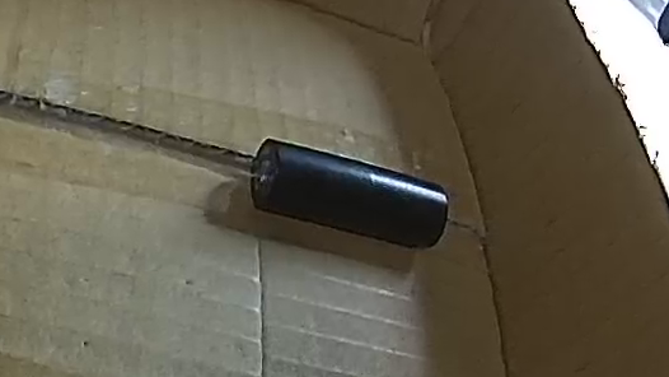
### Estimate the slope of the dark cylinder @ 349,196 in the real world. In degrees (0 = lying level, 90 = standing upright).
2°.

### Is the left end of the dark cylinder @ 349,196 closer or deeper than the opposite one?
Closer.

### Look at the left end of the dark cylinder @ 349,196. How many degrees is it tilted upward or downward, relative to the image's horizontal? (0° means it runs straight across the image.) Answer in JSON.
{"direction": "up", "degrees": 16}

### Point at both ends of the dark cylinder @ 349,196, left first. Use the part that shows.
250,170 and 446,225

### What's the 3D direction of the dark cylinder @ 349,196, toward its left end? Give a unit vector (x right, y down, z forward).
(-0.88, -0.21, -0.42)

